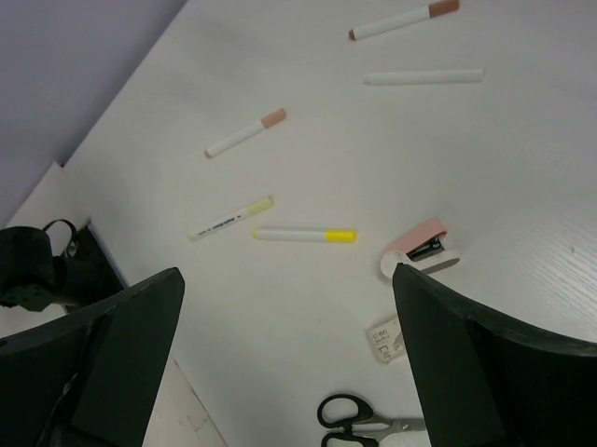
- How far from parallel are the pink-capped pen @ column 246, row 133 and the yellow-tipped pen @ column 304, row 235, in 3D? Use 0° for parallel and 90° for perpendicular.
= 24 degrees
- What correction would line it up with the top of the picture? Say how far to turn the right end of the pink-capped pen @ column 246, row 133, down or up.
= turn it down by 29 degrees
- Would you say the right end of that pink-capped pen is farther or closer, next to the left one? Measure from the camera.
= closer
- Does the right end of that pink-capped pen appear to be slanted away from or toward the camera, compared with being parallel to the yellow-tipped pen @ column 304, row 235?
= away from the camera
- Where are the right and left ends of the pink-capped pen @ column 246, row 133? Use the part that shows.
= column 286, row 111 and column 205, row 156
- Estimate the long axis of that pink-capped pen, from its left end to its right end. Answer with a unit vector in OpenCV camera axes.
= x=0.87, y=-0.37, z=-0.33
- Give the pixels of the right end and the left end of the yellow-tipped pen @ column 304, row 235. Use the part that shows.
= column 357, row 237 and column 251, row 233
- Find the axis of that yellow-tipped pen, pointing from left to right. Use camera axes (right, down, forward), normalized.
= x=0.87, y=0.02, z=-0.49
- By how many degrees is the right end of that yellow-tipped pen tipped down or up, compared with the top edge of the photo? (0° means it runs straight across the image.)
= down by 2 degrees
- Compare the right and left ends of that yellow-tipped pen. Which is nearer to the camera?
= the right end
